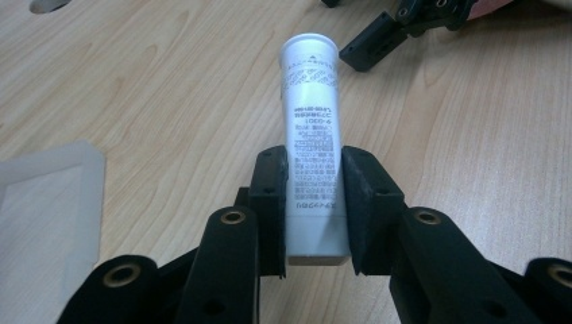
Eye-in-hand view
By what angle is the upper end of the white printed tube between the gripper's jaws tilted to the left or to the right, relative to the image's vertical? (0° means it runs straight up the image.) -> Left by 2 deg
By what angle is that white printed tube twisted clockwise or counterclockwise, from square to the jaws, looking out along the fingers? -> 0 deg
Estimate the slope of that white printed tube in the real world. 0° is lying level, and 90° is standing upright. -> 8 deg
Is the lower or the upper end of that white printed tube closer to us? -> Lower
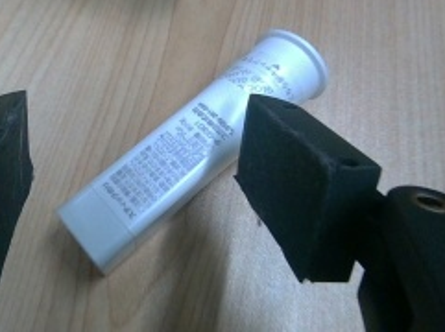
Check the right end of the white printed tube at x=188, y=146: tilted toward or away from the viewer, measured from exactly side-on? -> Away
